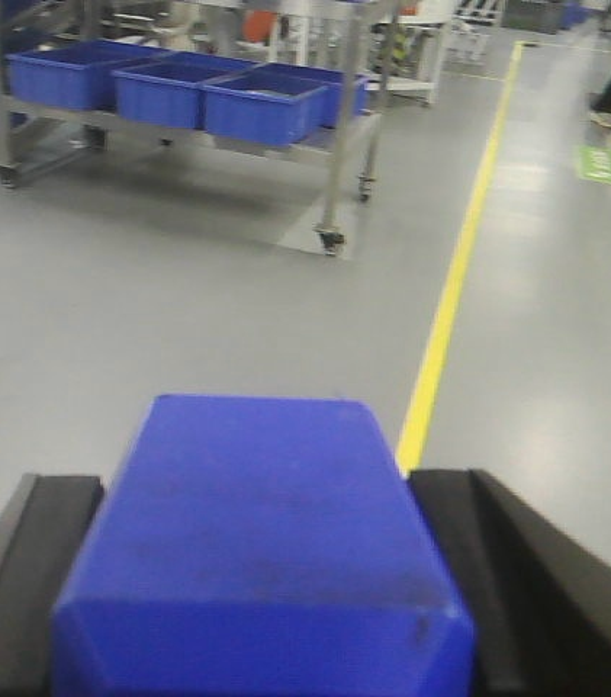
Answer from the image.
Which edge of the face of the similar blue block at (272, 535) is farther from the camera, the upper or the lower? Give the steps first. Normal (right, down, forward): [0.05, -0.94, -0.34]
Result: the upper edge
